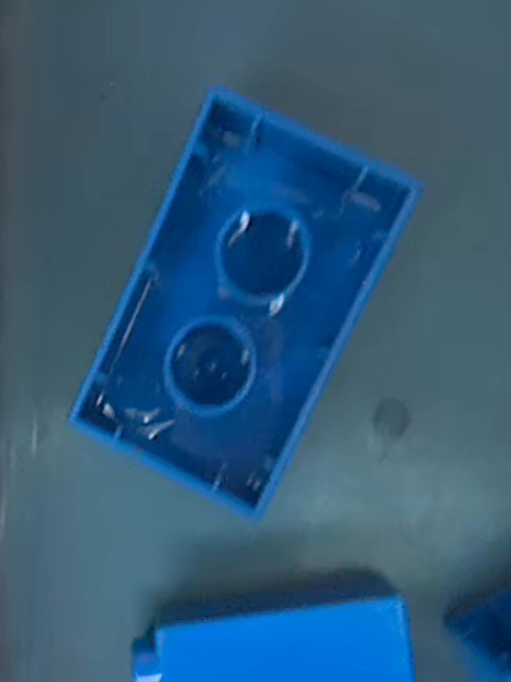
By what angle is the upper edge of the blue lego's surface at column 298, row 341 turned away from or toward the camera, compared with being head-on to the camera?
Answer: 5° away.
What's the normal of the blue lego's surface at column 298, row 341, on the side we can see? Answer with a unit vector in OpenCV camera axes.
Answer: [-0.01, -0.10, -1.00]
